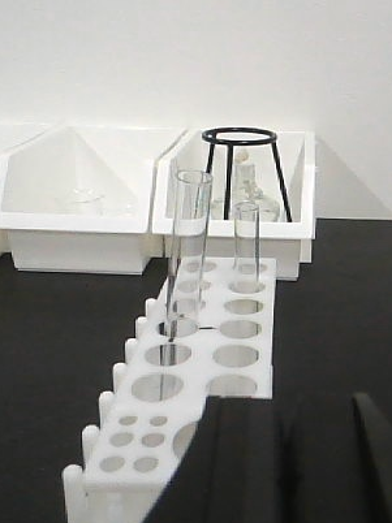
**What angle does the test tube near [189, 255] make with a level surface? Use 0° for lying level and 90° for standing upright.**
80°

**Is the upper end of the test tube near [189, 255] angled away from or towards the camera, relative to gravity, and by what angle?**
6° towards

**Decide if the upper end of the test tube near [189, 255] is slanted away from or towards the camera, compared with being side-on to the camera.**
Towards

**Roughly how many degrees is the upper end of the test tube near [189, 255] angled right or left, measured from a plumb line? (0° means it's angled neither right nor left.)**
8° right

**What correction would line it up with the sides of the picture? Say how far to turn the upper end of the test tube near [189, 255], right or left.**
Turn it 7° left

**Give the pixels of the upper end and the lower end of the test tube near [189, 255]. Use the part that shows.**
[199, 171] and [178, 339]

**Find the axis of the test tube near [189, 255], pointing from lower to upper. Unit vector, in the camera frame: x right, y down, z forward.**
(0.11, -0.88, -0.46)

